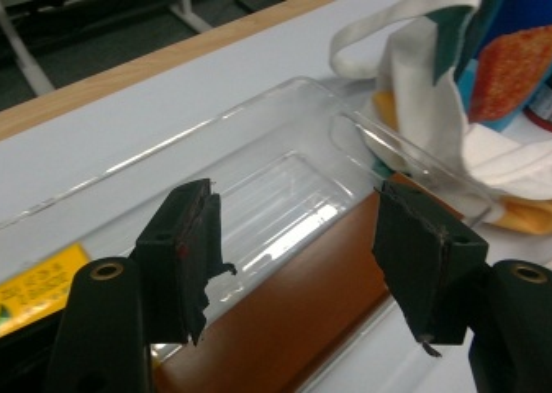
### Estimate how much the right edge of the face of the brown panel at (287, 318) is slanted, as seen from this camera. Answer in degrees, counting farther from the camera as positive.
3

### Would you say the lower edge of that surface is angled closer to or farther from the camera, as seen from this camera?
Closer.

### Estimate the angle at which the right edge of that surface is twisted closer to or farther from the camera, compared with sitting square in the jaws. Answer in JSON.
{"direction": "closer", "degrees": 1}

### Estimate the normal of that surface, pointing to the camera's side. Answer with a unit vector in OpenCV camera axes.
(0.02, -0.63, -0.78)

